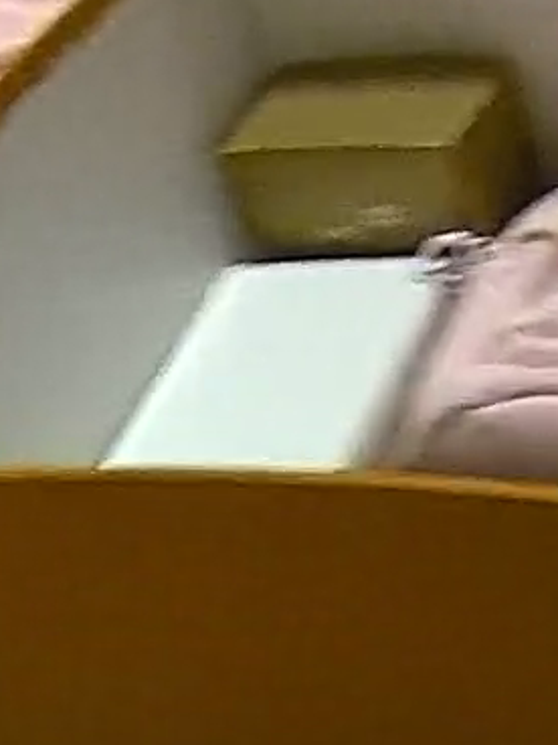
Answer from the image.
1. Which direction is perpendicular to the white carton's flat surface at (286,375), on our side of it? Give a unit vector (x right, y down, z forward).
x=-0.34, y=-0.73, z=-0.59
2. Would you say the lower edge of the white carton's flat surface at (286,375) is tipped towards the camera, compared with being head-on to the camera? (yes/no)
yes
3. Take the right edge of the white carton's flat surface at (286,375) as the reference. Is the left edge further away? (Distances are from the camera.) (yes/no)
yes
